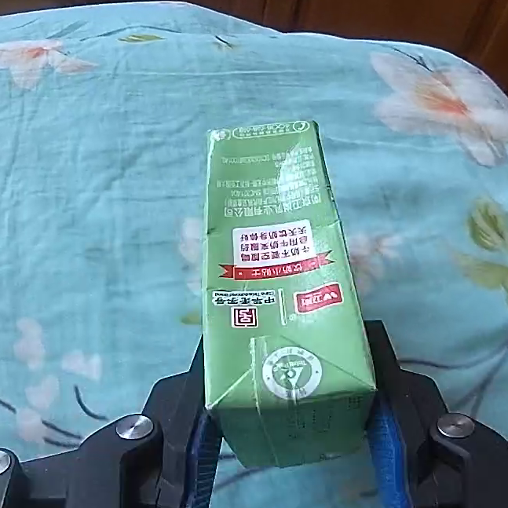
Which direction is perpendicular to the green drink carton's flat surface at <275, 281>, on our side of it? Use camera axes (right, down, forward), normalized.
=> (-0.14, -0.61, -0.78)
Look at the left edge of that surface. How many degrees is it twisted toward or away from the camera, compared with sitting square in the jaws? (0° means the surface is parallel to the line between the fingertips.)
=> 5 deg away
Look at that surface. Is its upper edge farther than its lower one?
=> yes
